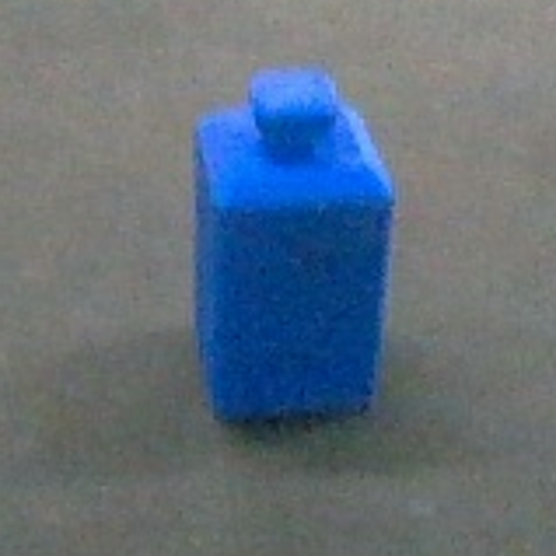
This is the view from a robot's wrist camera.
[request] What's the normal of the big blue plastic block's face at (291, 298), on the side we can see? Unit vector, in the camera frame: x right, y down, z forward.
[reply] x=0.16, y=0.56, z=-0.81
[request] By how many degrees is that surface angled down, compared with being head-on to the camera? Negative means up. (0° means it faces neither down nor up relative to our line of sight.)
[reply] 35
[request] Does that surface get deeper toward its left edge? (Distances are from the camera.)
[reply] no
